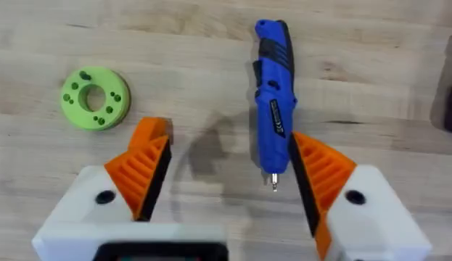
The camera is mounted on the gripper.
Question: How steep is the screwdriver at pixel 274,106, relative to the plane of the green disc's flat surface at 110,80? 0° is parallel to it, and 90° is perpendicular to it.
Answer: 3°.

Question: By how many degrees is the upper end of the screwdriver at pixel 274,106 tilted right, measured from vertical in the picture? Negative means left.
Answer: 1

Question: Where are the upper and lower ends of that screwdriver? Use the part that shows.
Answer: 277,18 and 272,190

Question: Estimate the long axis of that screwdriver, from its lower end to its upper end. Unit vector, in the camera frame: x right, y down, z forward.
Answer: x=0.04, y=-1.00, z=0.06

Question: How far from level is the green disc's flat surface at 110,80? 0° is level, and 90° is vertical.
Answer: 0°.

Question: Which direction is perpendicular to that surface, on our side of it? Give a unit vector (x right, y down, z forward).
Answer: x=0.00, y=-0.01, z=-1.00

